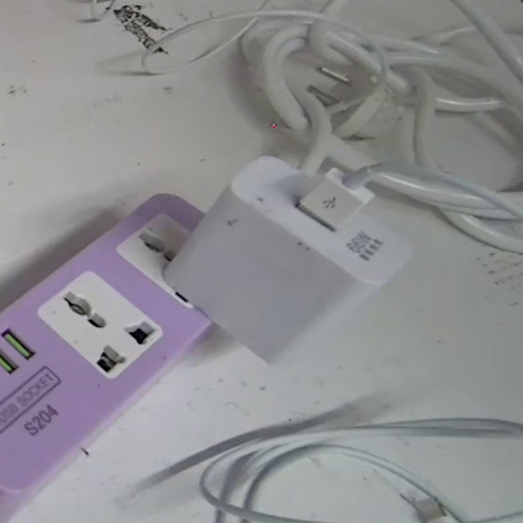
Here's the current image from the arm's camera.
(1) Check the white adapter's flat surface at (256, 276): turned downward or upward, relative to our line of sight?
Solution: downward
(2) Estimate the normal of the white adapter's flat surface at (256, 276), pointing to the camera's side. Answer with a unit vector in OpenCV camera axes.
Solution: [-0.44, 0.45, -0.77]
